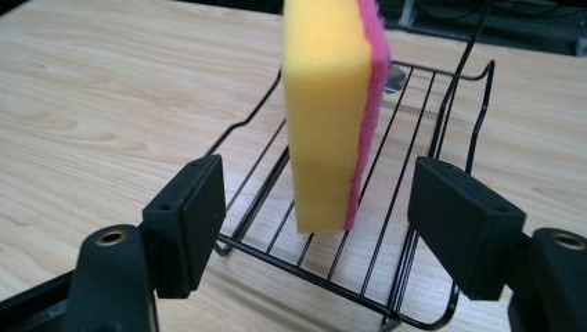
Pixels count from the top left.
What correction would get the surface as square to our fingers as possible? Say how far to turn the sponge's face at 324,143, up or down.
Turn it 35° up.
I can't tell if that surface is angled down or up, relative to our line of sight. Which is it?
Down.
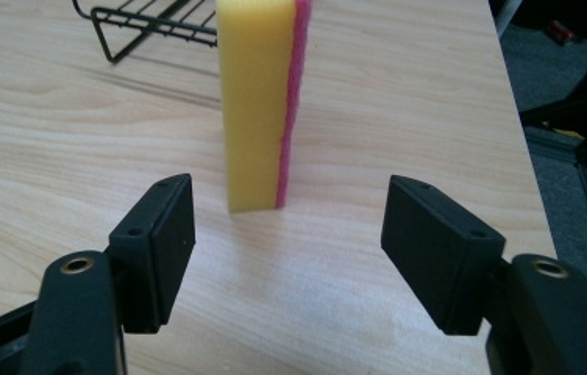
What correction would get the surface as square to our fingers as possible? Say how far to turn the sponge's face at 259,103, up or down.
Turn it 34° up.
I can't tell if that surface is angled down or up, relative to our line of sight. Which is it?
Down.
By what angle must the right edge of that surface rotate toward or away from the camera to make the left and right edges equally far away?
Turn it 8° toward the camera.
